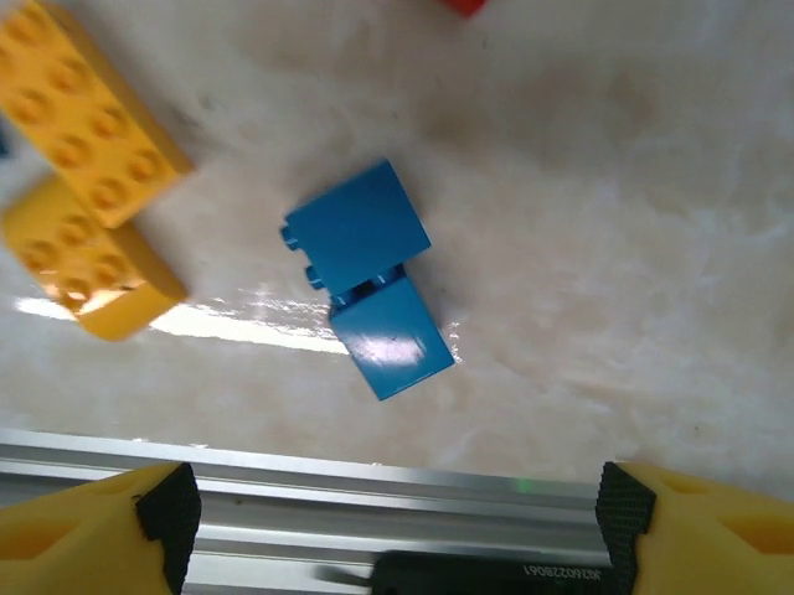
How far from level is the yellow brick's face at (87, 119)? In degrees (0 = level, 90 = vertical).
2°.
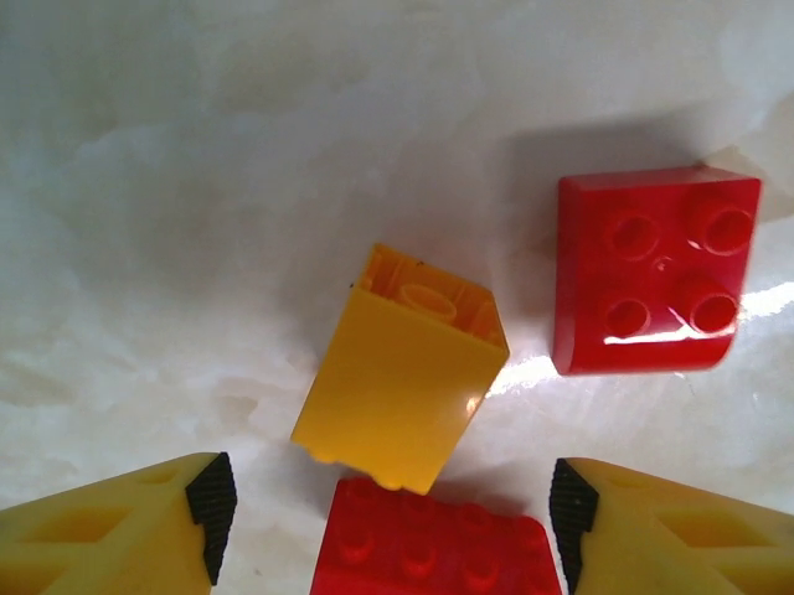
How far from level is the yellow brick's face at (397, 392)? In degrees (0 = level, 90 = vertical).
3°.
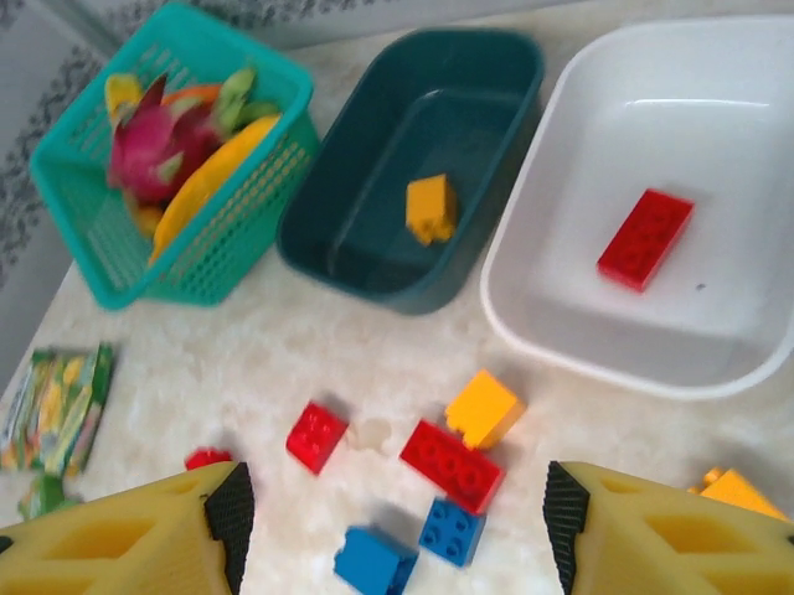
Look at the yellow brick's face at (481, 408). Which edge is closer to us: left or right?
Right.
